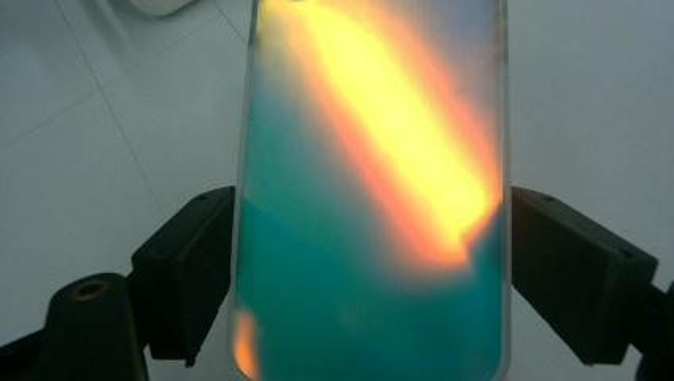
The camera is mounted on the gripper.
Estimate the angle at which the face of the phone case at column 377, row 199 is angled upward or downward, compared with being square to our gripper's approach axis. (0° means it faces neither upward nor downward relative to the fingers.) 25 degrees up.
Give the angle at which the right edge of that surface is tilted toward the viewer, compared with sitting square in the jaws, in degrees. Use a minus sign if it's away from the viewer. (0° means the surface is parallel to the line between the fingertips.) 0
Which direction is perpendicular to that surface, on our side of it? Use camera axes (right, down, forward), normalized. [0.01, -0.12, -0.99]
